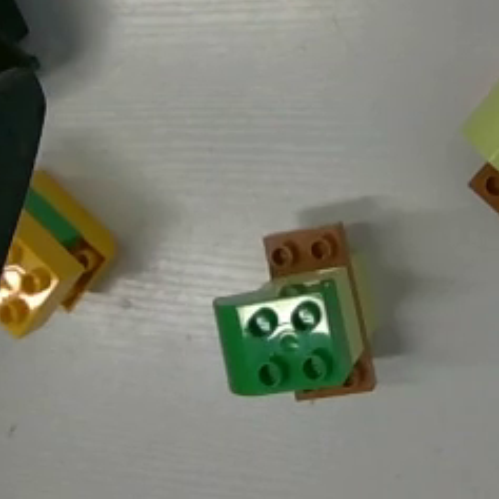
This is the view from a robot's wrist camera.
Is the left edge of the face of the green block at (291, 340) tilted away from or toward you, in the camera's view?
away

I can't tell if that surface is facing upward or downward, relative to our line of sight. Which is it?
down

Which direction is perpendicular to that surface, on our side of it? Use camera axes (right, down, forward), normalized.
[-0.35, 0.22, -0.91]

